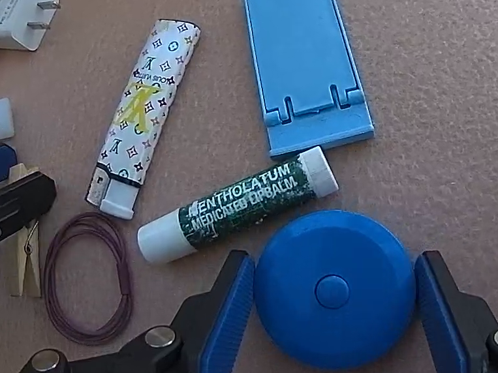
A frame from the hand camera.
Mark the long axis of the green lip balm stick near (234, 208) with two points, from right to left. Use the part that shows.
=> (329, 166) and (140, 251)
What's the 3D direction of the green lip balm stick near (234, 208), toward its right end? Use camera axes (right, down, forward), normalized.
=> [0.89, -0.41, -0.22]
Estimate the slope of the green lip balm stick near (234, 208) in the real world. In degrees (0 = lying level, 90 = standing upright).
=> 0°
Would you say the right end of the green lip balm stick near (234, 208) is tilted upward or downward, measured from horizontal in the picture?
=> up
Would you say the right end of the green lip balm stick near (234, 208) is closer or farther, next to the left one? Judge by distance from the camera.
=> closer
